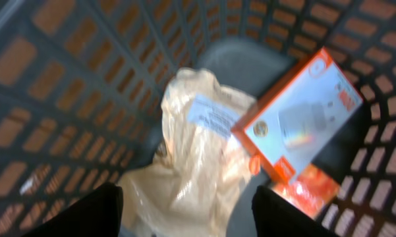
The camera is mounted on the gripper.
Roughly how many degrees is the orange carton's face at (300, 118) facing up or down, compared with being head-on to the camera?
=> 6 degrees up
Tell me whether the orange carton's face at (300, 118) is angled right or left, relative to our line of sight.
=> right
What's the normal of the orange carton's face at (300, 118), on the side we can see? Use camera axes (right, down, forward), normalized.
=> x=0.27, y=-0.08, z=-0.96
